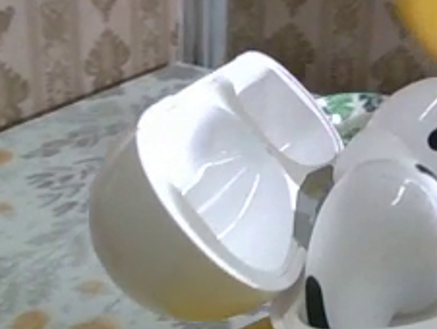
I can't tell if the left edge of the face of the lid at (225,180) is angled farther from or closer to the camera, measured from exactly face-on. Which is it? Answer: Closer to the camera
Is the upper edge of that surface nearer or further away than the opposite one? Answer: Further away
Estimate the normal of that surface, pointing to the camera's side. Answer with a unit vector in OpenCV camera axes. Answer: [0.63, -0.59, -0.51]
